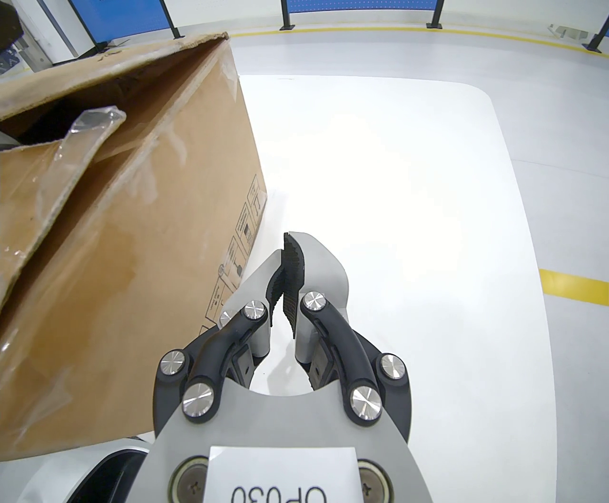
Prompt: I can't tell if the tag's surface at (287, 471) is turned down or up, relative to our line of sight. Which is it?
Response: up

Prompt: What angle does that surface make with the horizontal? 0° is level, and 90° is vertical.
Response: 27 deg

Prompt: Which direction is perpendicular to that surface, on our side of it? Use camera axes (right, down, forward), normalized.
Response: x=0.04, y=-0.82, z=-0.57

